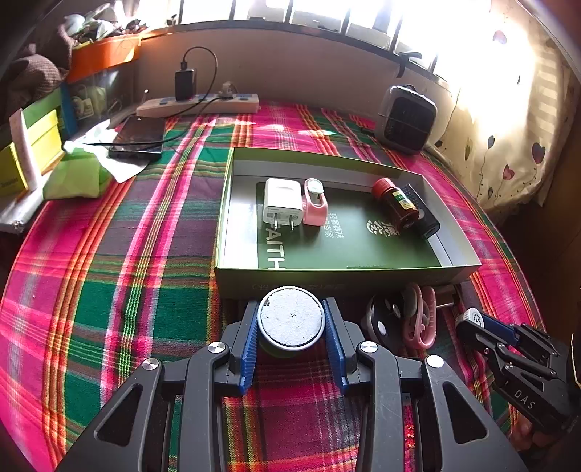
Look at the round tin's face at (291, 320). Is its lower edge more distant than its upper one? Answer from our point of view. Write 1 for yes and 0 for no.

0

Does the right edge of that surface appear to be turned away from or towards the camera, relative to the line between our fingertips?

Away.

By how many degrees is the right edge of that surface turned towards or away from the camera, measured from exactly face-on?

Away by 10 deg.

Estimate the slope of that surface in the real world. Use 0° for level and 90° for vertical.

3 deg.

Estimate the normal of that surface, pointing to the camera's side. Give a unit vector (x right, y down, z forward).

(0.16, -0.70, -0.70)

